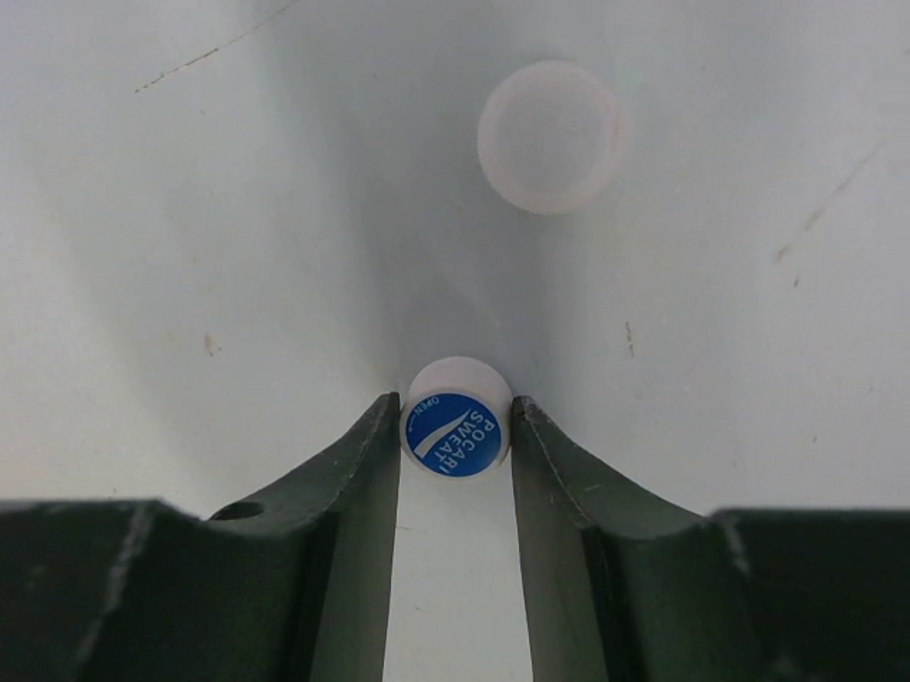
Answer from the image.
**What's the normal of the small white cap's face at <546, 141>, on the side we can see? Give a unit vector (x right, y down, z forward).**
(-0.20, 0.34, -0.92)

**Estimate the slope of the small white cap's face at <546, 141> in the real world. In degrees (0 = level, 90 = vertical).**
2°.

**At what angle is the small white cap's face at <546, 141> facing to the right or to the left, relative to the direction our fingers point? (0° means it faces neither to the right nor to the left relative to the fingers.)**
Left by 12°.

